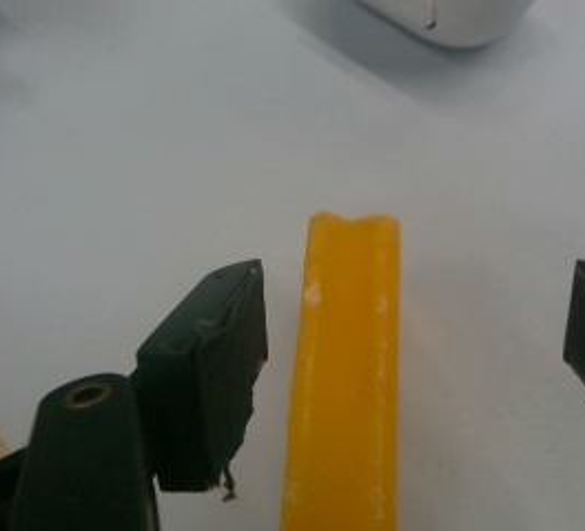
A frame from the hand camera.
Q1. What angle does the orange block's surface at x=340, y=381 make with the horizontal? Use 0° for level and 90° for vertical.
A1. 2 degrees

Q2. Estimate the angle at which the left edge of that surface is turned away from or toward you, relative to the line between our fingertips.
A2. 1 degree away from me

